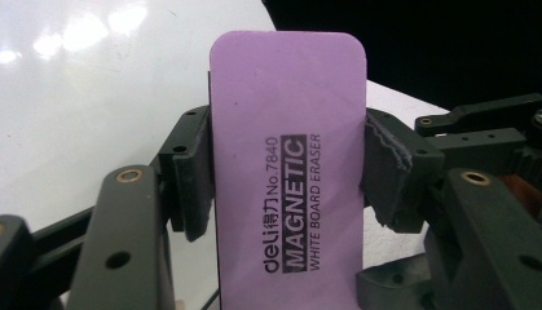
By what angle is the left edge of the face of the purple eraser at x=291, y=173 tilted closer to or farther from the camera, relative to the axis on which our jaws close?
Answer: 7° closer to the camera
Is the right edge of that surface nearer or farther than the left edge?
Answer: farther
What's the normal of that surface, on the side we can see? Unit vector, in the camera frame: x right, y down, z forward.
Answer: [0.13, 0.05, -0.99]
